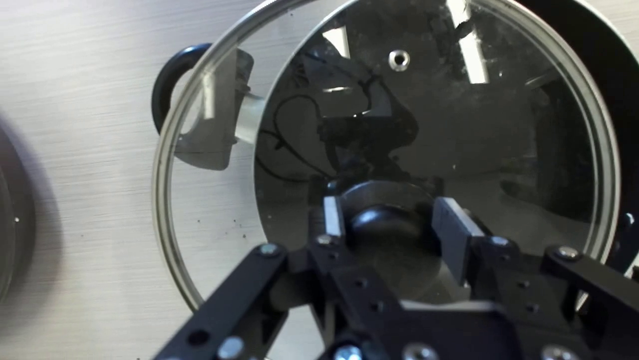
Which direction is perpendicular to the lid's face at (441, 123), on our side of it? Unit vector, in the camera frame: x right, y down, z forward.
(-0.08, 0.22, -0.97)
